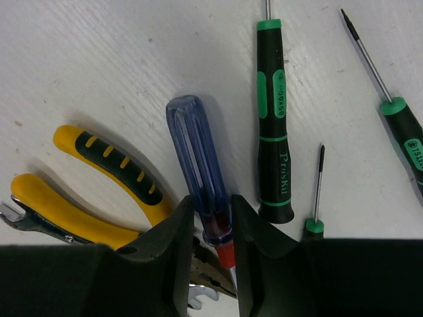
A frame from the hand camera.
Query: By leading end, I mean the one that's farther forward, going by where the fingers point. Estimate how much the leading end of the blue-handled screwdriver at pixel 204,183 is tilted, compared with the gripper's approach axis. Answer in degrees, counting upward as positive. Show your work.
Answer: Ends: upper 181,96; lower 229,274
Axis, lower to upper (right, down, forward): x=-0.22, y=-0.90, z=-0.38
Fingers: x=0.00, y=-0.74, z=0.67
Result: 65
